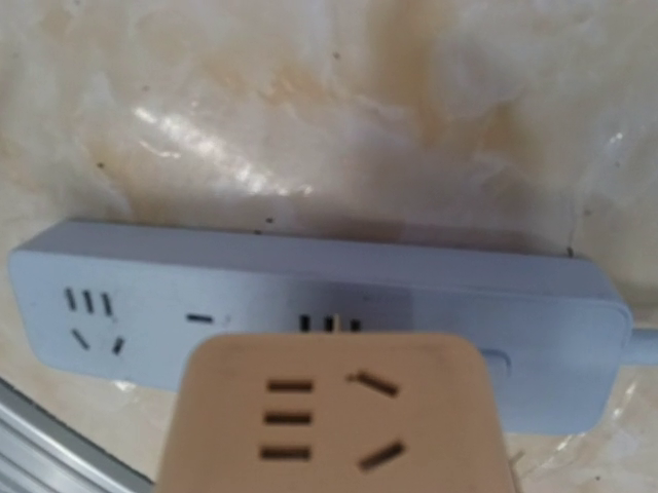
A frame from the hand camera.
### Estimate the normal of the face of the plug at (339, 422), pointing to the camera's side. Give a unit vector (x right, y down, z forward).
x=0.00, y=-0.79, z=-0.61

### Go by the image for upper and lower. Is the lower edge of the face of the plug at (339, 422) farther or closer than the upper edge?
Closer

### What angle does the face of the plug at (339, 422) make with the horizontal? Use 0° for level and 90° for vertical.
78°

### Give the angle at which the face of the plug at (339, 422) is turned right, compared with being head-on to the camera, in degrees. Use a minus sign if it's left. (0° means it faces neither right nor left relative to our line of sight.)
1

